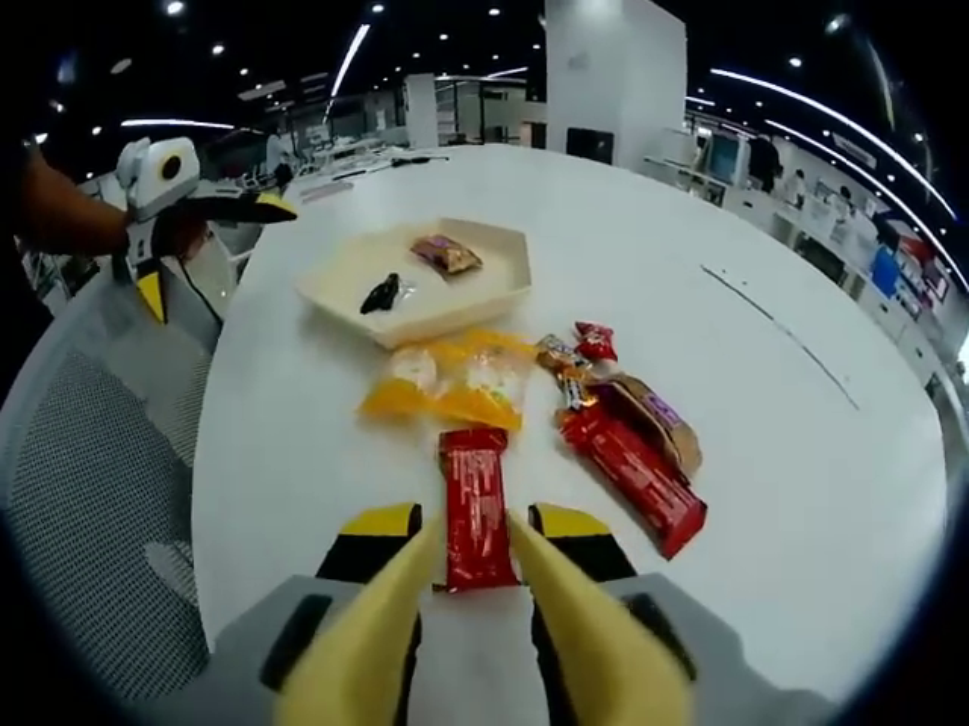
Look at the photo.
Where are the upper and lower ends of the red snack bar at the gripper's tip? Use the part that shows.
(469, 427) and (482, 591)
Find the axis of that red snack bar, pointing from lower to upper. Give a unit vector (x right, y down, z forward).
(-0.09, -0.62, 0.78)
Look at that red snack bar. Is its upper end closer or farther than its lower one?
Farther.
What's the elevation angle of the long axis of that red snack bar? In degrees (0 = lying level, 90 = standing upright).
6 degrees.
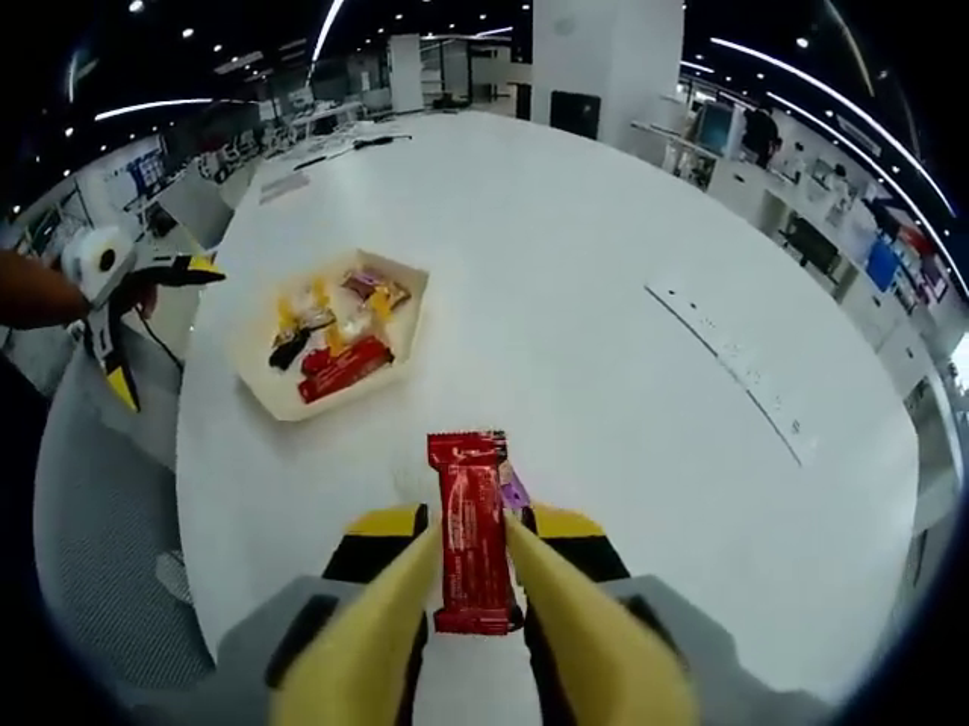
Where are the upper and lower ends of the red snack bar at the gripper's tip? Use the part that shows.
(464, 432) and (485, 636)
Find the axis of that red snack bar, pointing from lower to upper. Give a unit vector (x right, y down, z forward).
(-0.11, -0.74, 0.67)
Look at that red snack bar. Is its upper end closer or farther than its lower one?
Farther.
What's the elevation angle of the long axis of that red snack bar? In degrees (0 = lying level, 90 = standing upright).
4 degrees.
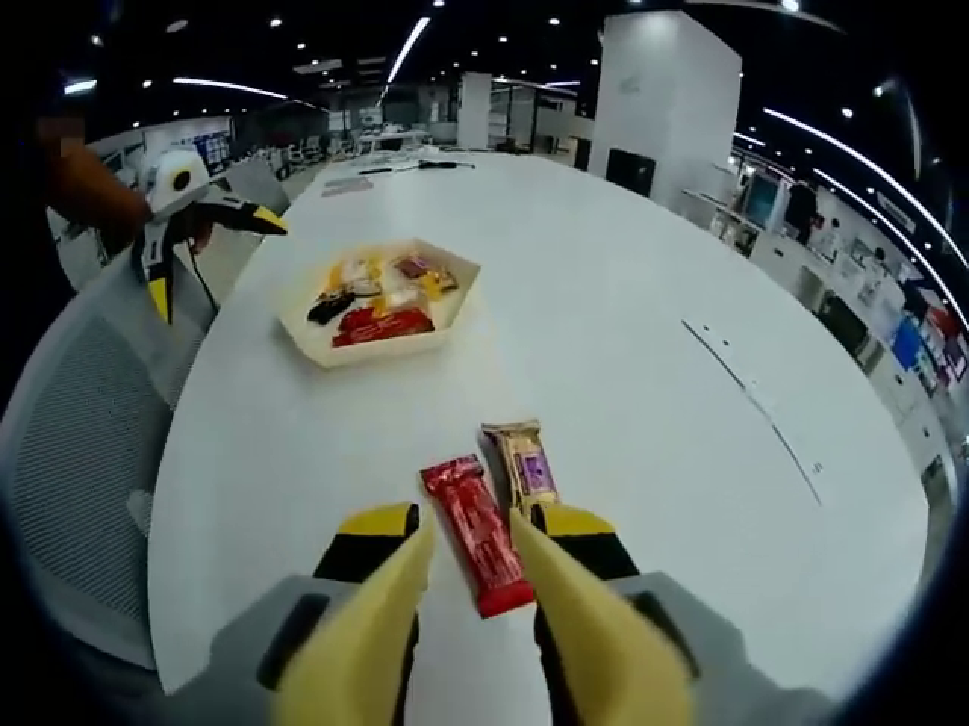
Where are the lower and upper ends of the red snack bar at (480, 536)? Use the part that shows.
(514, 608) and (449, 460)
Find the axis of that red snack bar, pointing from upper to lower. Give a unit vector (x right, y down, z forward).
(0.38, 0.66, -0.65)
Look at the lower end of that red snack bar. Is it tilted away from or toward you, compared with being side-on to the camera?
Toward.
